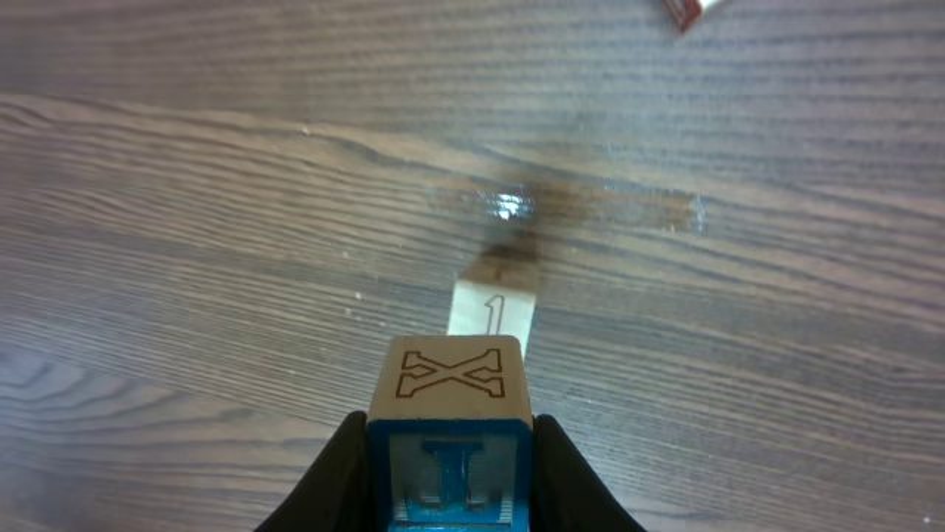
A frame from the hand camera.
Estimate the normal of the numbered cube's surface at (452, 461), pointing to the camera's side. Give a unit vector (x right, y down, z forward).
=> (-0.05, 0.06, -1.00)
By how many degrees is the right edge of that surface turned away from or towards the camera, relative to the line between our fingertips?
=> 3° towards
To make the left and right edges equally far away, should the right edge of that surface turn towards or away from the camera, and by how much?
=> turn it 6° away from the camera
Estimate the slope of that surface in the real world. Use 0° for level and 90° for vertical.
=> 10°
